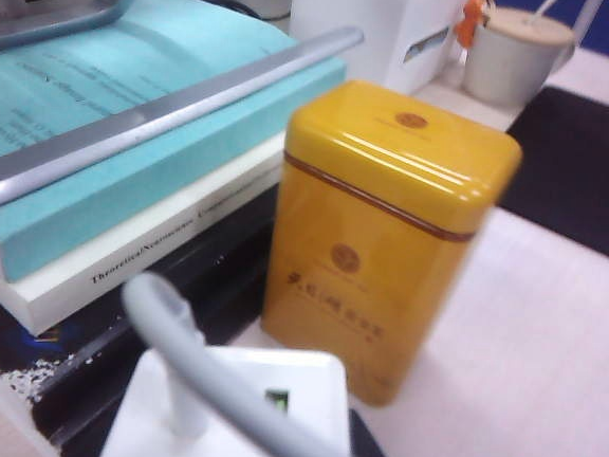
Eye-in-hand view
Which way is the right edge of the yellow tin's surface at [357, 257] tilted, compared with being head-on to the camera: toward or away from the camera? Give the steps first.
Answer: Normal (right, down, forward): (-0.55, 0.48, -0.68)
Result: toward
